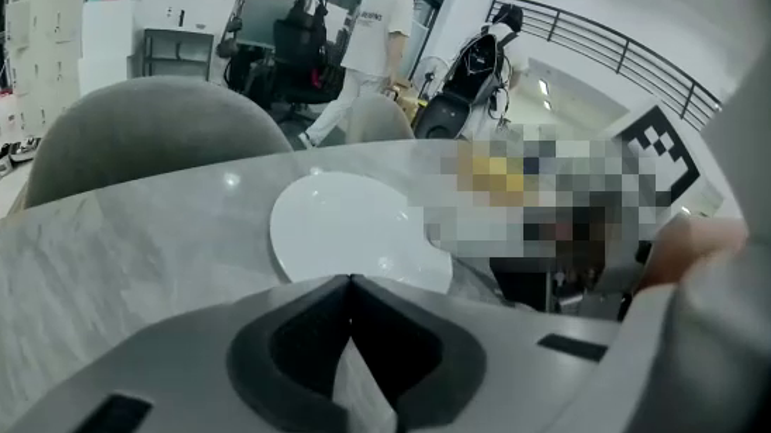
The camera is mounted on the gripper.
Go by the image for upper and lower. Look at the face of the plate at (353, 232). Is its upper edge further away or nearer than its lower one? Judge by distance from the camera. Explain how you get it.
Normal (right, down, forward): x=0.45, y=-0.62, z=-0.64
Result: further away
